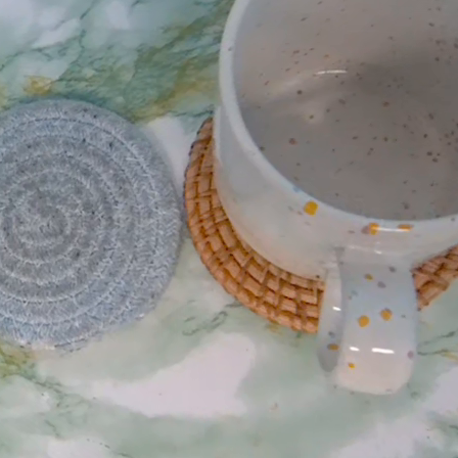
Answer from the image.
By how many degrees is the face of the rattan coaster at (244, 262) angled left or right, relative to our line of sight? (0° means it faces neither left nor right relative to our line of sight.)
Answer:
Right by 6°
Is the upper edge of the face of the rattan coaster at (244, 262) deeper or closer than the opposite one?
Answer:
Deeper
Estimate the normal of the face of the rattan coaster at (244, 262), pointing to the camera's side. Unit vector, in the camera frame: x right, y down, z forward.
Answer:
(0.09, -0.27, -0.96)
